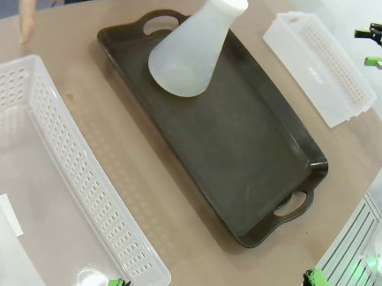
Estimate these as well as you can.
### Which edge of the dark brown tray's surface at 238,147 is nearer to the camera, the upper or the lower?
The lower edge.

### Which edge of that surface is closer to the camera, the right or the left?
The left edge.

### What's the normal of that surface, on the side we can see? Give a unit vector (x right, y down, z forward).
[0.46, -0.47, -0.76]

